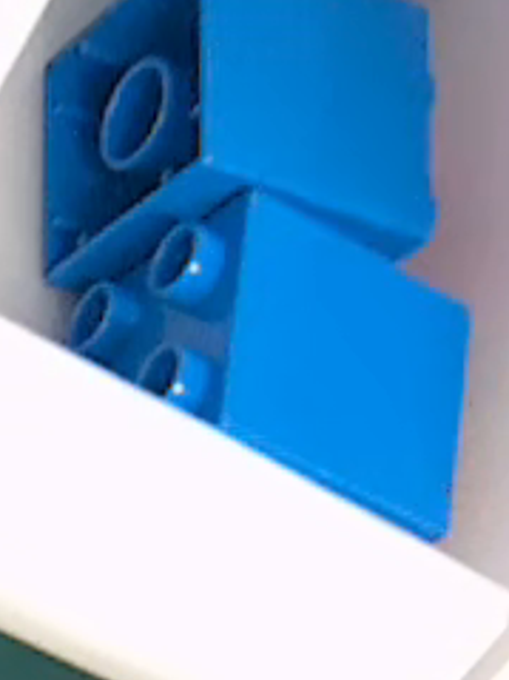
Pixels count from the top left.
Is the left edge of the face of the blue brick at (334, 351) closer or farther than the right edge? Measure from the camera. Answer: closer
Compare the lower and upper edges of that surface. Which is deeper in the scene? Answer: the upper edge
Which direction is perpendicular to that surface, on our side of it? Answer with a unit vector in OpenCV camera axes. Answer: x=0.65, y=-0.32, z=-0.69
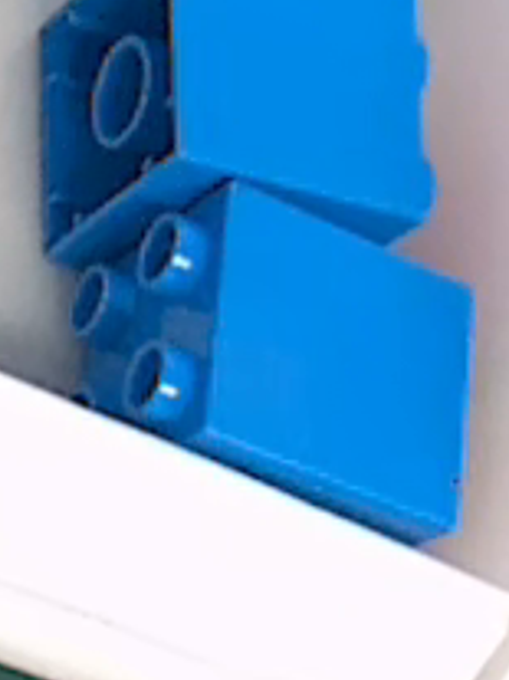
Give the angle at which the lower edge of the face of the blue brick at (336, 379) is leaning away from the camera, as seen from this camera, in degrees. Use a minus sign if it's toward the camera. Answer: -18
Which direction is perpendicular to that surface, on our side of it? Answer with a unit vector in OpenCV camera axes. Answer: x=0.58, y=-0.27, z=-0.77
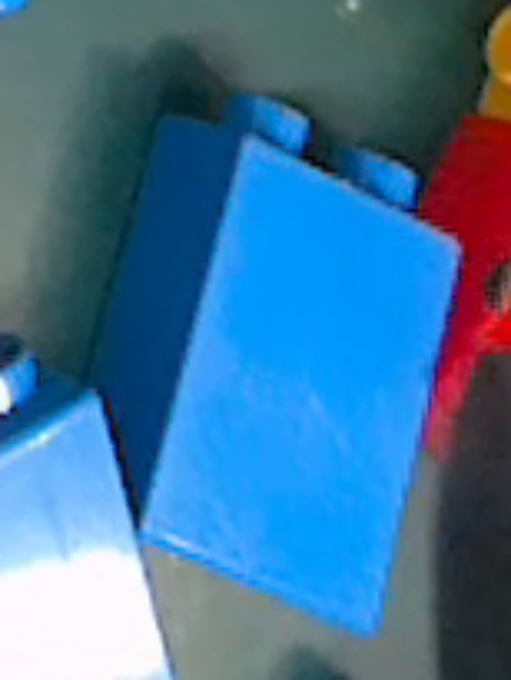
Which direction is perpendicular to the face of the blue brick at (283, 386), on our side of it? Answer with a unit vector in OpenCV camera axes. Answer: x=0.53, y=0.23, z=-0.82
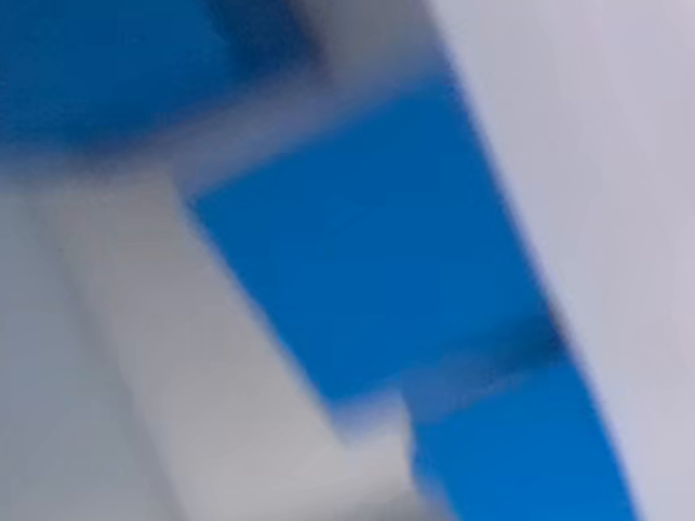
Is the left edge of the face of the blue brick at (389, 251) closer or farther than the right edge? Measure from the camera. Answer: farther
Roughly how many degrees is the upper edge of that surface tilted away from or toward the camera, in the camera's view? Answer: 8° toward the camera
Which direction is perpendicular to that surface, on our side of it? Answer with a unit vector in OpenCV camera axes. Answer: x=-0.52, y=0.12, z=-0.84
